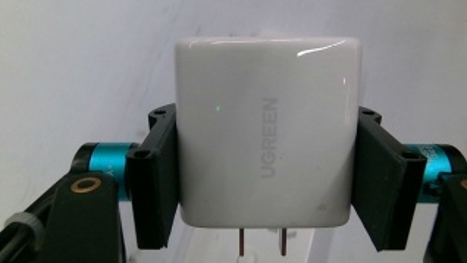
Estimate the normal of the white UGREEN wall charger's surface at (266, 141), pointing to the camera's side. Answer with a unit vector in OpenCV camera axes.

x=-0.02, y=0.22, z=-0.98

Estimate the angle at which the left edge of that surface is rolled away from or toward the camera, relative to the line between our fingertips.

away by 1°

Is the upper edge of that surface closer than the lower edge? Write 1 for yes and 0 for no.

1

